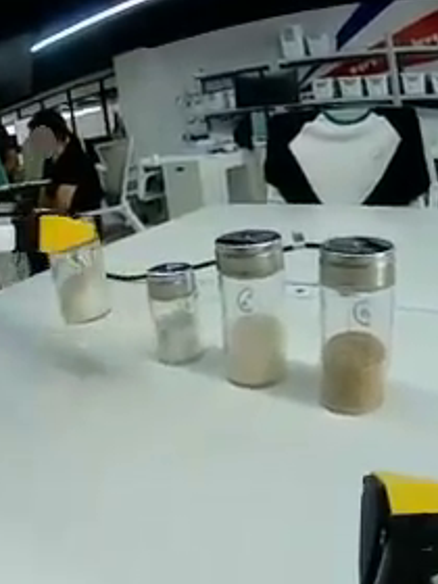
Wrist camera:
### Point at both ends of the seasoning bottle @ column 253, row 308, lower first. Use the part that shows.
column 256, row 387 and column 247, row 230

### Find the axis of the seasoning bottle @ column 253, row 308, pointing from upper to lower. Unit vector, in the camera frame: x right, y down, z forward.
[0.09, 0.93, 0.36]

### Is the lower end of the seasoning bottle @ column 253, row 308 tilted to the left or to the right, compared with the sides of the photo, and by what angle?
3 degrees to the right

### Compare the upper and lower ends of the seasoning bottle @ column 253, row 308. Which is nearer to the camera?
the upper end

